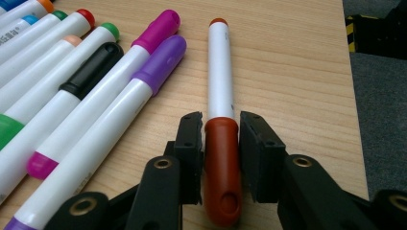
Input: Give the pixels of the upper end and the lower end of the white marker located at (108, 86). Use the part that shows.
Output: (174, 11) and (32, 175)
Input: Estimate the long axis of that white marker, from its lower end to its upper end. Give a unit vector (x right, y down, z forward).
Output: x=0.41, y=-0.78, z=0.46
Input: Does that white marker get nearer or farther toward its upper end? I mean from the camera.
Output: farther
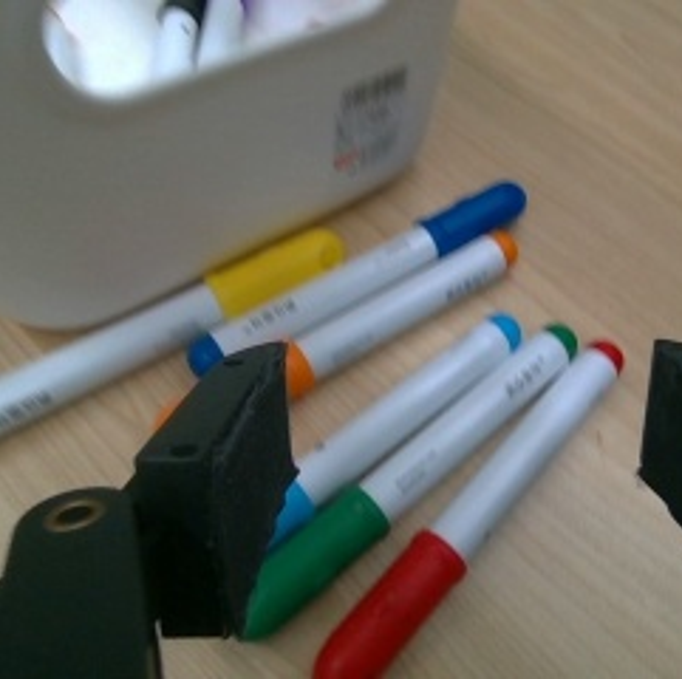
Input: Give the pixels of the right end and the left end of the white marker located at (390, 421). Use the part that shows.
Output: (514, 322) and (259, 527)
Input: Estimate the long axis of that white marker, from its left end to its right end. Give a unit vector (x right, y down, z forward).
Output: x=0.77, y=-0.55, z=0.32
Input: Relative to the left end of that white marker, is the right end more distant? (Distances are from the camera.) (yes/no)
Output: yes
